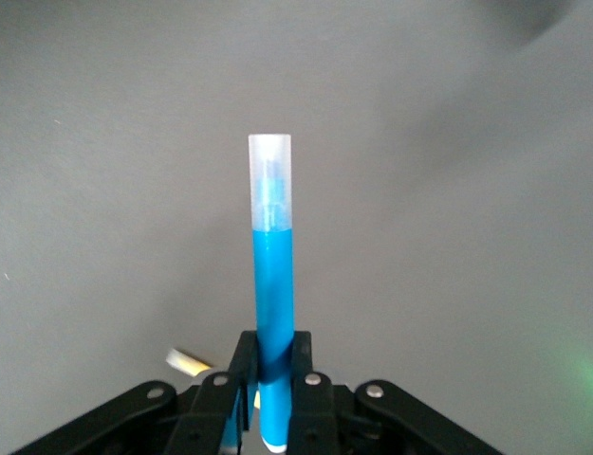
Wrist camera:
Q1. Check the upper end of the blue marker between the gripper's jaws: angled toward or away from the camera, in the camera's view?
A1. toward the camera

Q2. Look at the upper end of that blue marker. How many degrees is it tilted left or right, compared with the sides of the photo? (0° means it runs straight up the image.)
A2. left by 1 degree

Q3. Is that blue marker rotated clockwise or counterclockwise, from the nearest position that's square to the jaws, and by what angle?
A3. 0 degrees

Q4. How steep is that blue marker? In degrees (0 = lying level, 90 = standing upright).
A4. 13 degrees

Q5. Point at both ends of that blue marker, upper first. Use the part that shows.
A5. (270, 134) and (277, 452)

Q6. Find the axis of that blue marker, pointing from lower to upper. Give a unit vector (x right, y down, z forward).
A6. (-0.02, -0.99, -0.11)

